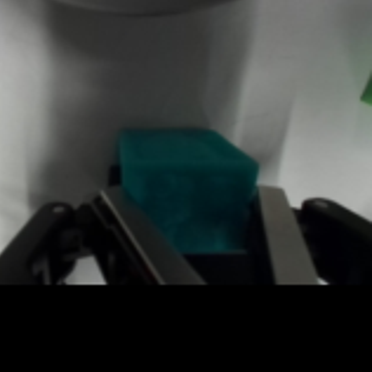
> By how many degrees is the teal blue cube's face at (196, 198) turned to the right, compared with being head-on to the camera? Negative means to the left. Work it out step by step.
Normal (right, down, forward): (0.23, 0.34, -0.91)
Result: 16
